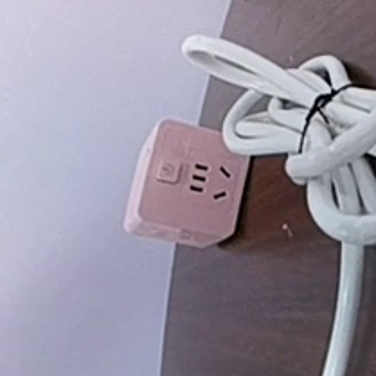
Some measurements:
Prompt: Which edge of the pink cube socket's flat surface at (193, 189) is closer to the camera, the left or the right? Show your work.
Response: Normal (right, down, forward): (0.23, -0.12, -0.97)
Result: Left

